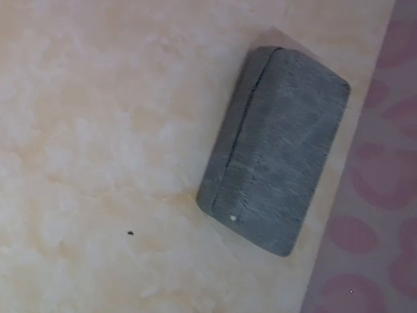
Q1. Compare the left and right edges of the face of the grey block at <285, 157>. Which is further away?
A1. Right.

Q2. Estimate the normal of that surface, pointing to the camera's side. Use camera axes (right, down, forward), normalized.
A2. (0.72, 0.18, -0.67)

